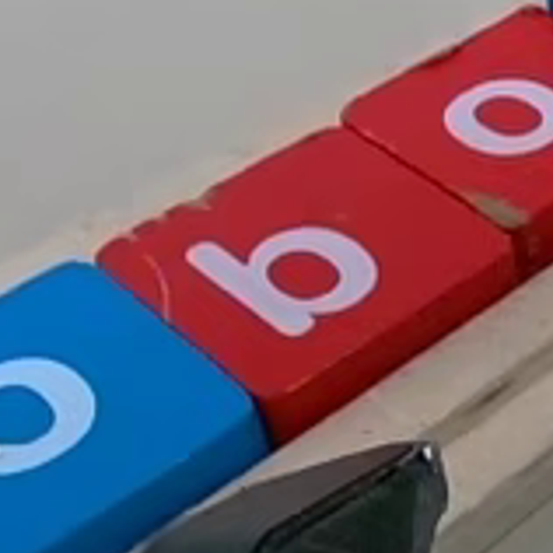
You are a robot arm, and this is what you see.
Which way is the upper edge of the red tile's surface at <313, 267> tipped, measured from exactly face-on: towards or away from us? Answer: away from us
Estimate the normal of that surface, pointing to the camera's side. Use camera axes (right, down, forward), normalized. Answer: x=-0.19, y=-0.73, z=-0.66
